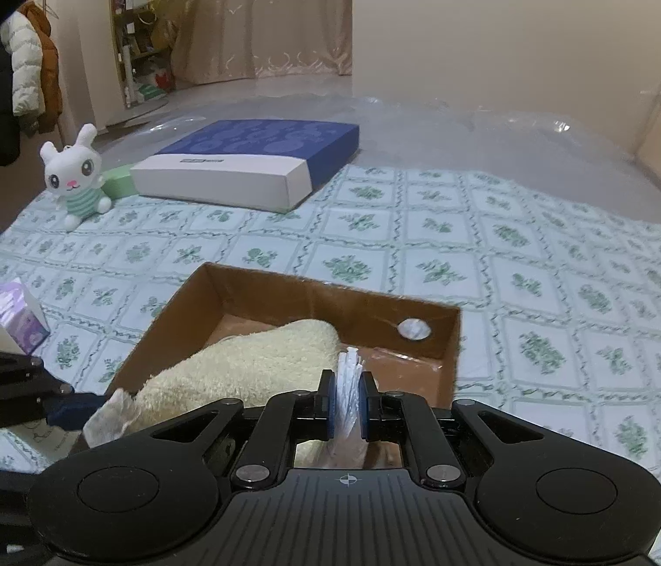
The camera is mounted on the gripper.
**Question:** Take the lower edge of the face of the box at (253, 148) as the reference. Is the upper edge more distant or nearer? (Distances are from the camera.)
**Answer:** more distant

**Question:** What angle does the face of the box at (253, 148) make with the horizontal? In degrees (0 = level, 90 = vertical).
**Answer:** 1°

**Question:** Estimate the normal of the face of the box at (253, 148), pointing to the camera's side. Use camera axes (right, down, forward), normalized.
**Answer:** x=-0.04, y=-0.73, z=-0.68

